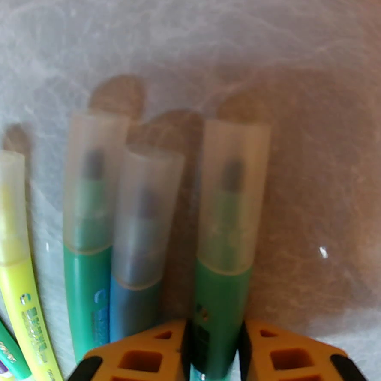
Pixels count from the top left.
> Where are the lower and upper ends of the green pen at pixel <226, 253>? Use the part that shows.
<210, 380> and <239, 121>
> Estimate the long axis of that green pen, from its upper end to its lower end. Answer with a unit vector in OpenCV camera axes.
(-0.06, 0.96, 0.26)
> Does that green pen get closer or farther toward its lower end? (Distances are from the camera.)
farther
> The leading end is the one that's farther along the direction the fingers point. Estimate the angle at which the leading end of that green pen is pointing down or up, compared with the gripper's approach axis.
up by 75°
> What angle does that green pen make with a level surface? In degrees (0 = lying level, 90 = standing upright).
4°
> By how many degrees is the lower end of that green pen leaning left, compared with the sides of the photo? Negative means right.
7
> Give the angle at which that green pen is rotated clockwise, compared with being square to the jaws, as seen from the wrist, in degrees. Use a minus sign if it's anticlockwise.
5
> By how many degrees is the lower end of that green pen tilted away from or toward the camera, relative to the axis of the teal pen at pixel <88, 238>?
away from the camera by 5°
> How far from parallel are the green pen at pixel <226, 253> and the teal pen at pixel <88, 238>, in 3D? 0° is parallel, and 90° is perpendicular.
6°
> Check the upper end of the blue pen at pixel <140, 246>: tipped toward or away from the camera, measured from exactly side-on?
toward the camera
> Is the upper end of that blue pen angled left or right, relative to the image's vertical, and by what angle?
right by 8°
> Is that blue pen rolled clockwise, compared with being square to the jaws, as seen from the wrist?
yes
